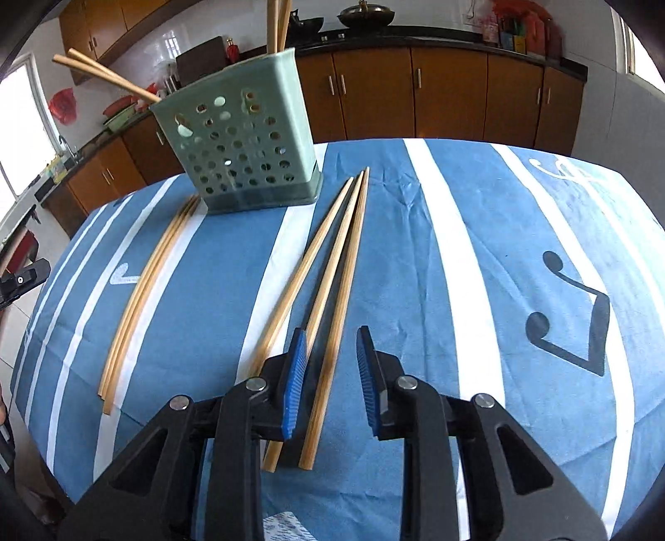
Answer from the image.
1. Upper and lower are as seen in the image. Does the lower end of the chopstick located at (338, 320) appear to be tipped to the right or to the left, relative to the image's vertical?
Left
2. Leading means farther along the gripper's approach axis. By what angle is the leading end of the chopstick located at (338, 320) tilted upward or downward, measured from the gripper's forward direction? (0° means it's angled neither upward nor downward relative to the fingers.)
38 degrees up
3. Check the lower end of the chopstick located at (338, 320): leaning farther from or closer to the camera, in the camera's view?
Closer
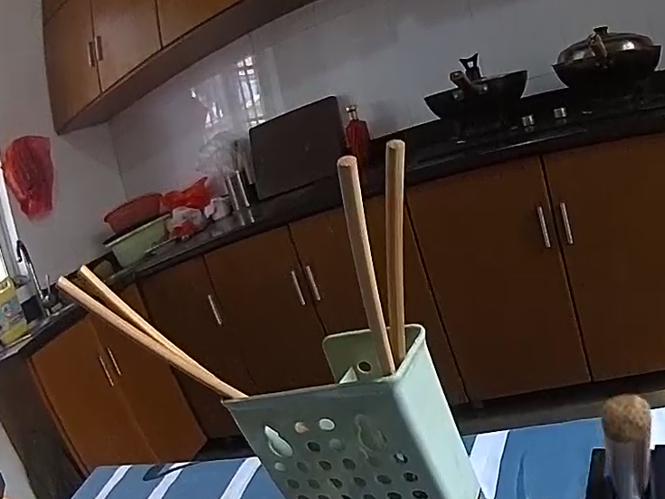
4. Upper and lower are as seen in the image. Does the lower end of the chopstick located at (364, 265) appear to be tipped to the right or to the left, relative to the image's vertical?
Right
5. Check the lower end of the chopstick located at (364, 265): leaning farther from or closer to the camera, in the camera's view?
Farther
